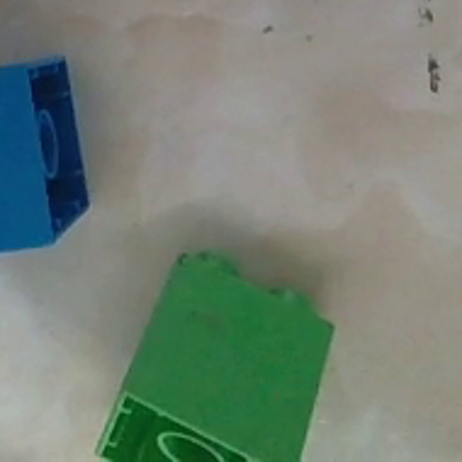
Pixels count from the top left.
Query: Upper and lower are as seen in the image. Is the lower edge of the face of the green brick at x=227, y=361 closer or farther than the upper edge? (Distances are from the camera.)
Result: closer
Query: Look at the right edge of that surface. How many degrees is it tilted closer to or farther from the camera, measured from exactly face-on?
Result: 12° farther
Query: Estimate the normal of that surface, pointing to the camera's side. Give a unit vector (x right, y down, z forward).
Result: [0.20, -0.51, -0.83]
